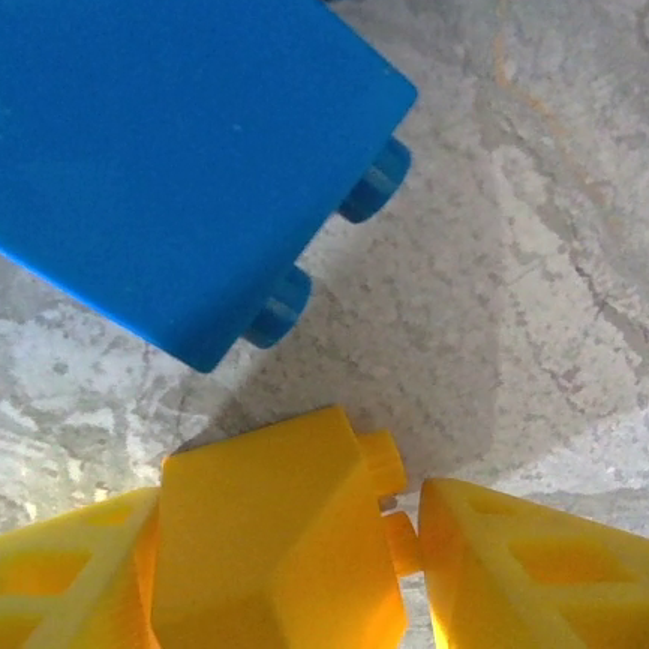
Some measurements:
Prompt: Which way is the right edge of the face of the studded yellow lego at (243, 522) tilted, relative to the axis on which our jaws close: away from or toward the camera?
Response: toward the camera

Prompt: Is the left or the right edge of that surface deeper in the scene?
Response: the left edge

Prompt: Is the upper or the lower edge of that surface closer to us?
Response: the lower edge

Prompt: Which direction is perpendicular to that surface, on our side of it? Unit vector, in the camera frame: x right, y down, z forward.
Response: (-0.19, -0.86, -0.47)

